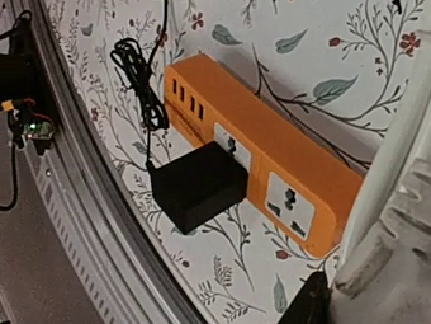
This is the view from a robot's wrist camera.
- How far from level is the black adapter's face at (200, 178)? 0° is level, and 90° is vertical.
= 57°
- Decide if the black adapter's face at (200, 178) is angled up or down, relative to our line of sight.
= up
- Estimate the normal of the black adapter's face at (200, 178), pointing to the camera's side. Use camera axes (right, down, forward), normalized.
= (0.02, -0.56, -0.83)
